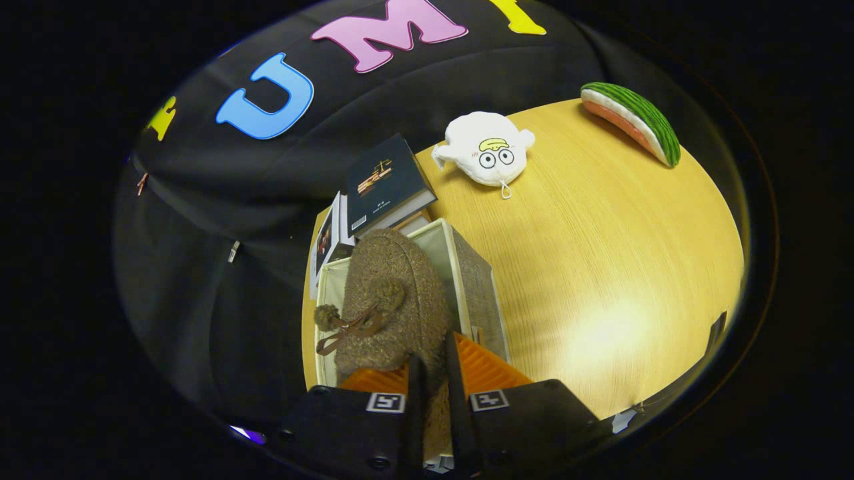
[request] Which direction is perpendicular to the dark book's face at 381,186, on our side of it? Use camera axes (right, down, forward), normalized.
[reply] x=-0.50, y=-0.39, z=-0.77
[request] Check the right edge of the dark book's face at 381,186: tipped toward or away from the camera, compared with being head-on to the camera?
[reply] Toward
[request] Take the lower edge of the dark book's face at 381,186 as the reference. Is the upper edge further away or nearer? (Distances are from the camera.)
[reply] Further away
